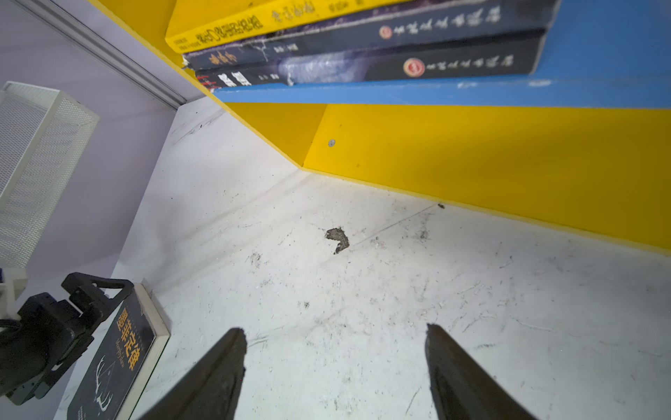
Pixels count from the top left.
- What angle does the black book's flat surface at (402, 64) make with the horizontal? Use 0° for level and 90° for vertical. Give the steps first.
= Normal (right, down, forward): [-0.43, 0.87, -0.26]
Up: [-0.46, -0.32, -0.83]
Result: 82°
